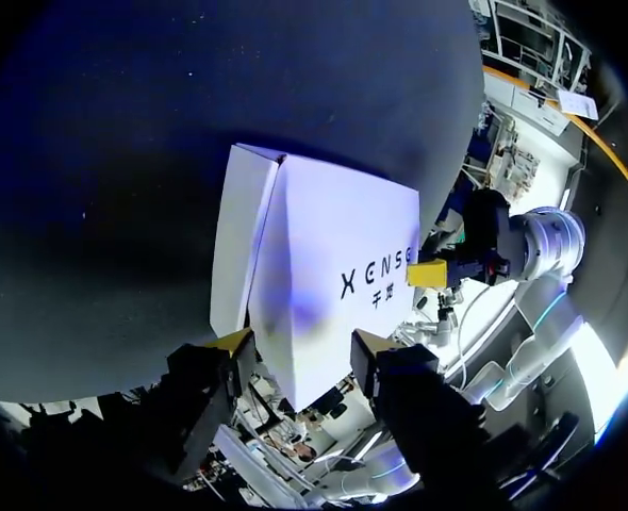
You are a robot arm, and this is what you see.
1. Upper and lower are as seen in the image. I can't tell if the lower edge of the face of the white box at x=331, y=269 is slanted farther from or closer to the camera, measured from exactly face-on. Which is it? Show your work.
Normal (right, down, forward): (0.73, 0.14, -0.66)
Result: Farther from the camera.
